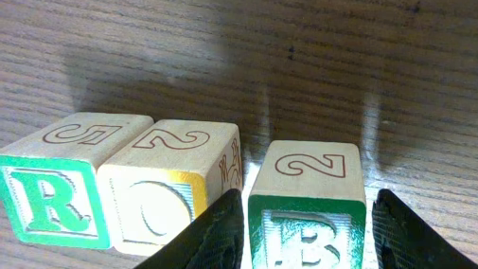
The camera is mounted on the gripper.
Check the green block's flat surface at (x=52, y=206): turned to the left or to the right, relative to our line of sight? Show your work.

Normal (right, down, forward): x=-0.27, y=0.39, z=-0.88
Result: Left

